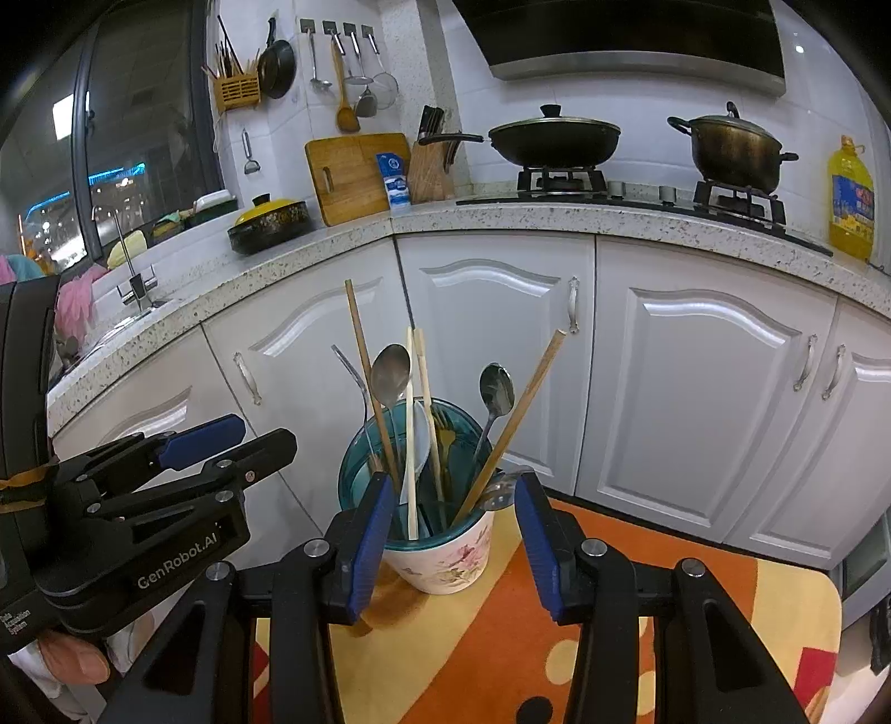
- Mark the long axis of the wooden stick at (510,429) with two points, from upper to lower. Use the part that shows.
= (561,330) and (455,526)
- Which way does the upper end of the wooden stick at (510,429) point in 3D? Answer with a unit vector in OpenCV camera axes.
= (0.31, -0.85, -0.43)
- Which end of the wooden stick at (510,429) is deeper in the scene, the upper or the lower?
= lower
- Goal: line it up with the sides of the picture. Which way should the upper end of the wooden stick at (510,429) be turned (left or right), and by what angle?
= turn it left by 28 deg
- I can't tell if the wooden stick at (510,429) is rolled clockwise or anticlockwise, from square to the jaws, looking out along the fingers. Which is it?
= clockwise
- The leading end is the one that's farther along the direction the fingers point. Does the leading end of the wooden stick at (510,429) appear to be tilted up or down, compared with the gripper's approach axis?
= down
